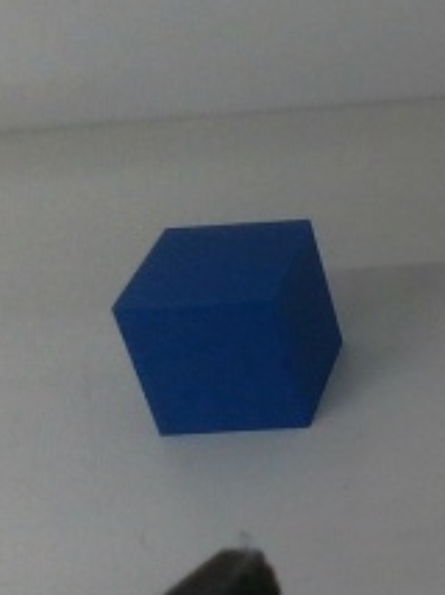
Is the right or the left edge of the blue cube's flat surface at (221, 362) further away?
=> Left
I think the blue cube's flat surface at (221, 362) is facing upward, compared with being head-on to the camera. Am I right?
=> No
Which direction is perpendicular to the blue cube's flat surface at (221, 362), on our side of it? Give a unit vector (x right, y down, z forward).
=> x=-0.25, y=0.58, z=-0.78
